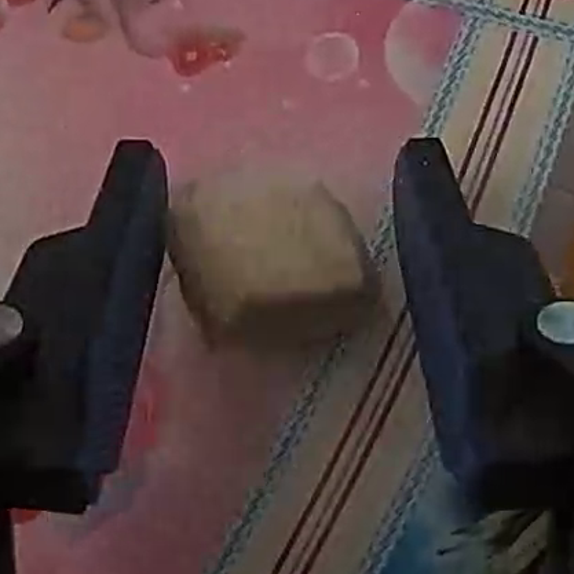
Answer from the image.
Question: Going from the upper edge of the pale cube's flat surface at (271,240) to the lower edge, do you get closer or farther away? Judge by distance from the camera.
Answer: closer

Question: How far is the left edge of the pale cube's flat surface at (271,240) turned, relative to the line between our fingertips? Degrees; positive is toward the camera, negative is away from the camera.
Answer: -3

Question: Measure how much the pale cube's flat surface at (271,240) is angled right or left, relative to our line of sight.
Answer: 3° left

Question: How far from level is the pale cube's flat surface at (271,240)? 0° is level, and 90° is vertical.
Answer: 10°

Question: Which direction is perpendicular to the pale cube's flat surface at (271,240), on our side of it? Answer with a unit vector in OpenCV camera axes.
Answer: (-0.04, -0.28, -0.96)

